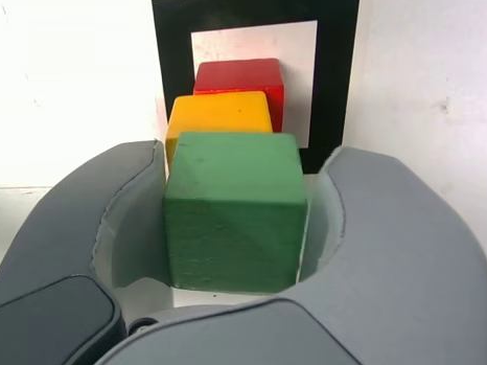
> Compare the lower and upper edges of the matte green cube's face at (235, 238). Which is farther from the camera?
The lower edge
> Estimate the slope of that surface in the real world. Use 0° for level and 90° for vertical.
7 degrees
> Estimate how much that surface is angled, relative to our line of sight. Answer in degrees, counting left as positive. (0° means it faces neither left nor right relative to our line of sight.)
3
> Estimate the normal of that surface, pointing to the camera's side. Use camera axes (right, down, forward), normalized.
(-0.02, 0.46, -0.89)
